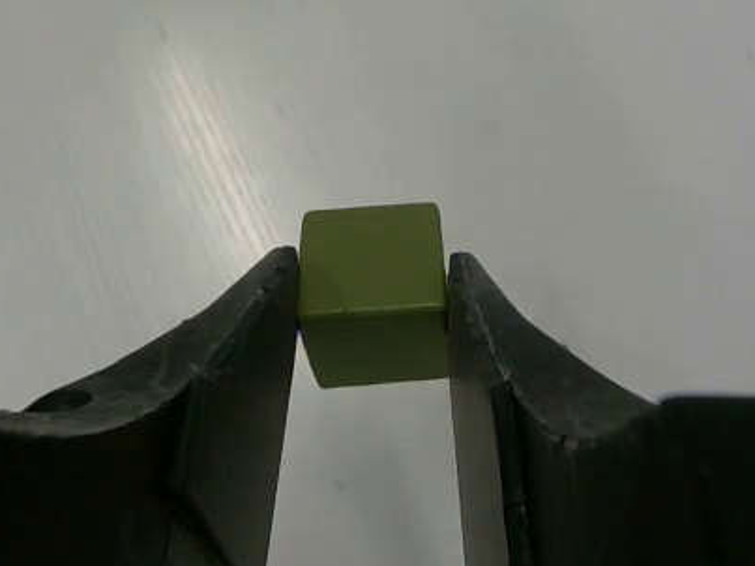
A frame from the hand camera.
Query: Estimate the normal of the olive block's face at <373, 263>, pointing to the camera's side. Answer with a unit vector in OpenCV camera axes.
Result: [-0.05, -0.52, -0.85]
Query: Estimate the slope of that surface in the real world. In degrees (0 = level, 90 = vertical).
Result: 21 deg.
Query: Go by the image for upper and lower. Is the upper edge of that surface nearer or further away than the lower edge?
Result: Further away.
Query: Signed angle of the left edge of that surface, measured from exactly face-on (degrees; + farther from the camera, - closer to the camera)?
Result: 4
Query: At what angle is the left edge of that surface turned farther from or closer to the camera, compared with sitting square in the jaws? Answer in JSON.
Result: {"direction": "farther", "degrees": 1}
